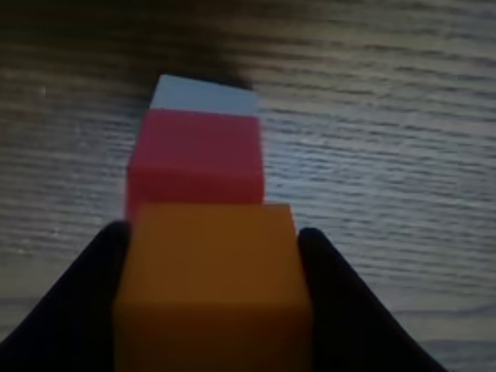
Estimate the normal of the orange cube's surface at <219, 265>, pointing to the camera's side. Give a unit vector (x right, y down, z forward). (0.06, -0.80, -0.60)
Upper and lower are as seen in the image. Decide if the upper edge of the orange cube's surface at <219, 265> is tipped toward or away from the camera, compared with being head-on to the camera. away from the camera
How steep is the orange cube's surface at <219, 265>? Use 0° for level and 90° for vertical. 82°
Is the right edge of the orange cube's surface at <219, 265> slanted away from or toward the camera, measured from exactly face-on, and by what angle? 3° away from the camera
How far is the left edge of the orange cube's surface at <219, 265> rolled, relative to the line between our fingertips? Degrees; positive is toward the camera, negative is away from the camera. 2
